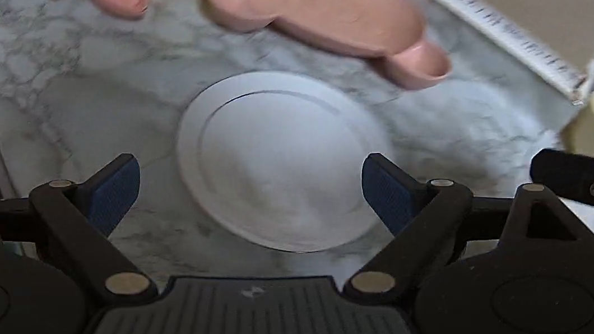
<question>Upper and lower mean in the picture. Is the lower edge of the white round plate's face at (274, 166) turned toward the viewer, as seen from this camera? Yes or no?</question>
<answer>Yes</answer>
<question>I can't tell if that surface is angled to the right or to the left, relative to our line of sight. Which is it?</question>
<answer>Right</answer>
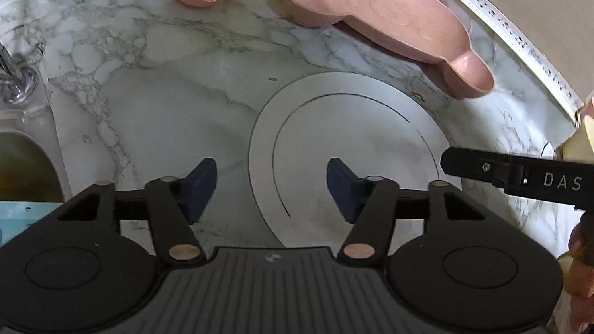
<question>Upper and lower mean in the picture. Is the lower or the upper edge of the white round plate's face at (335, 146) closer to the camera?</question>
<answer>Lower</answer>
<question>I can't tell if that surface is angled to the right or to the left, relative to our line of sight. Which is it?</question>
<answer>Right</answer>
